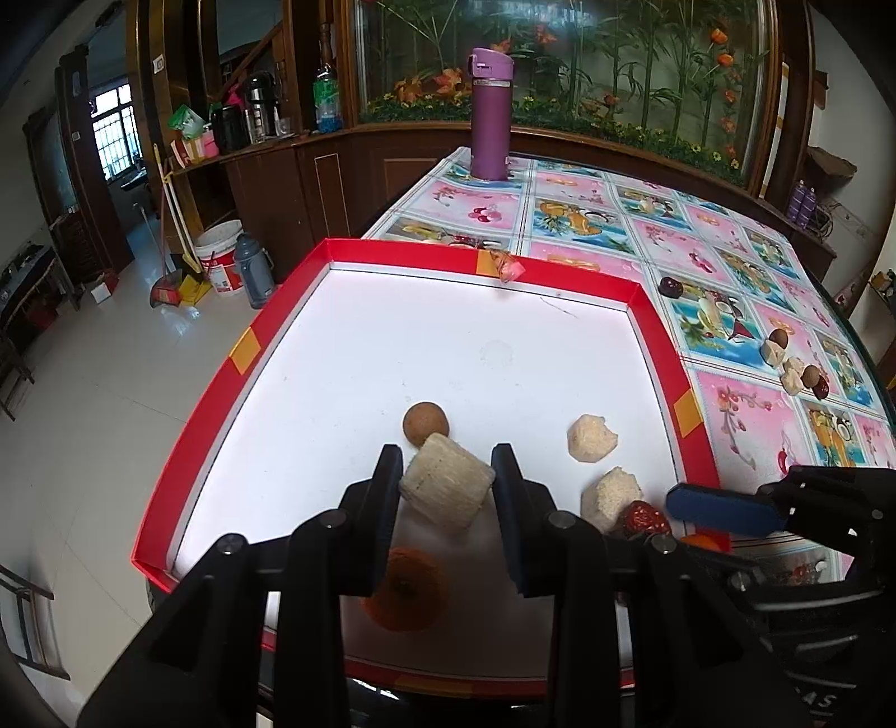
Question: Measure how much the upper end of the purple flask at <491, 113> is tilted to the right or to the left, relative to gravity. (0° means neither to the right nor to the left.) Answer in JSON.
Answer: {"direction": "left", "degrees": 5}

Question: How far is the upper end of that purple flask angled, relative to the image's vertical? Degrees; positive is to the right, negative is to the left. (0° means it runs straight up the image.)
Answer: 0

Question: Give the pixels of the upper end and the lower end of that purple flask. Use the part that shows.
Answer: <491, 48> and <490, 180>

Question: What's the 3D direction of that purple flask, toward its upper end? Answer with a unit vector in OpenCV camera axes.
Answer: (-0.03, -0.67, -0.74)

